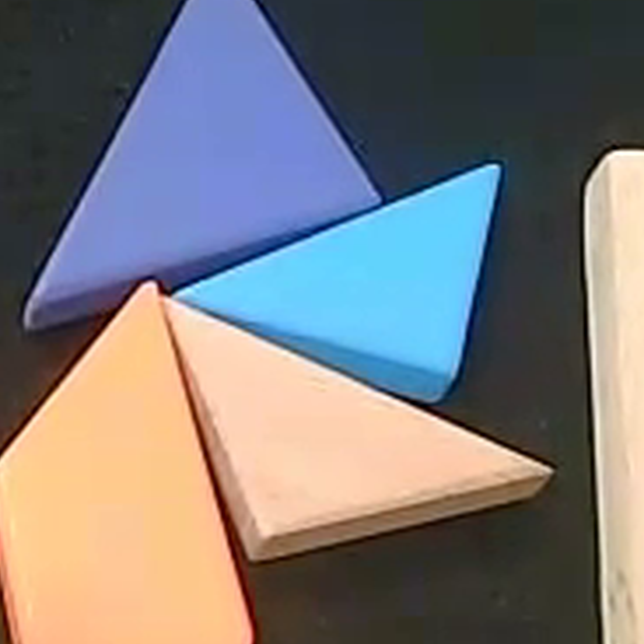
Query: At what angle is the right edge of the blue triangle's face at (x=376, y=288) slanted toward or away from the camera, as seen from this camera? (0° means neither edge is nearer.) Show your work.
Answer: Normal (right, down, forward): (0.22, -0.53, -0.82)
Result: away by 17°
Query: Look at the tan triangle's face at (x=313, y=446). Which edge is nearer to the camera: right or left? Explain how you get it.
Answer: Normal (right, down, forward): (0.26, -0.51, -0.82)
Result: left
